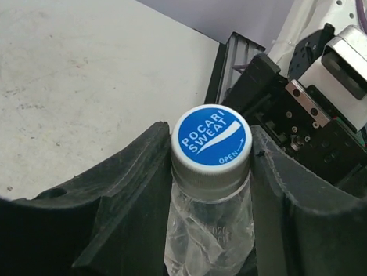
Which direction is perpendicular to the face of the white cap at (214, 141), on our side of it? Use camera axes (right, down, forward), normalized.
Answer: (-0.03, -0.54, -0.84)
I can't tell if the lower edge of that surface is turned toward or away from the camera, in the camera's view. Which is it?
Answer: Toward the camera
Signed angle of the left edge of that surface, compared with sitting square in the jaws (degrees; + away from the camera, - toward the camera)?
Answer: -3
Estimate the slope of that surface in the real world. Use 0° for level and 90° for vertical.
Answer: 24 deg
